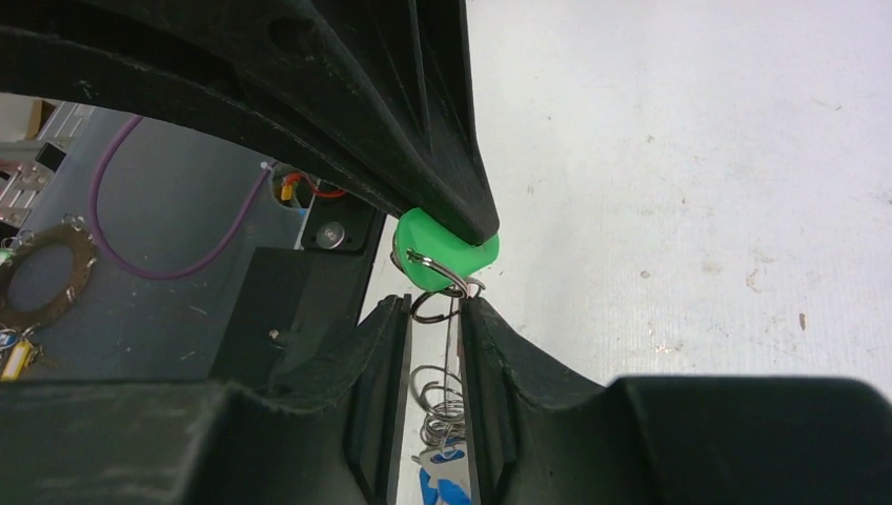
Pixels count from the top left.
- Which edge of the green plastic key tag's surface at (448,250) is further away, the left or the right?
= the right edge
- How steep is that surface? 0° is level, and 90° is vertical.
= 62 degrees
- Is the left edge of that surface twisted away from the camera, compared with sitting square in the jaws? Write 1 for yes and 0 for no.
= 0
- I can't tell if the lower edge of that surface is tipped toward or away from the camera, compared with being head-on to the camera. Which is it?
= toward the camera
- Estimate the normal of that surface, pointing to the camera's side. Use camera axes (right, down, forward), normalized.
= (0.75, -0.25, -0.61)
